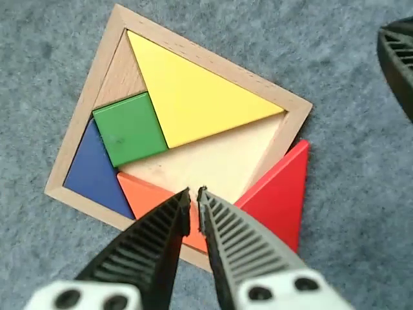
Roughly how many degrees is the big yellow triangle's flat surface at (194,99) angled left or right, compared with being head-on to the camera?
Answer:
Left by 6 degrees.
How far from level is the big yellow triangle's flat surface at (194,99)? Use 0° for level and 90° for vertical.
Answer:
1 degree.
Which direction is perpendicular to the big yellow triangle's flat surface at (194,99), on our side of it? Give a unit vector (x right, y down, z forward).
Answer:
(-0.07, 0.20, -0.98)
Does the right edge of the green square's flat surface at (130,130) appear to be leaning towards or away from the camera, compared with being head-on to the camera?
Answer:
Towards.
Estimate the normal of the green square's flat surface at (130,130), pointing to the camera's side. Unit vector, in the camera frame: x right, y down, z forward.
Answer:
(-0.10, 0.22, -0.97)
